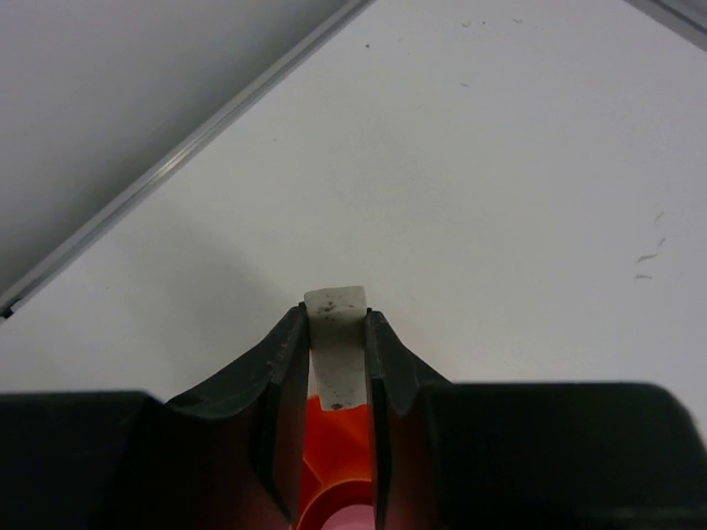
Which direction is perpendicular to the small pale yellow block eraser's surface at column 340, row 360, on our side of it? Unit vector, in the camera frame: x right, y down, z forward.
[0.12, 0.54, -0.83]
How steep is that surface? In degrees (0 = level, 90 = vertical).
51 deg
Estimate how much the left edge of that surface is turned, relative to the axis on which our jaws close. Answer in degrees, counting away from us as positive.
-7
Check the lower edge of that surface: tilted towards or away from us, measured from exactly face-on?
Away from us
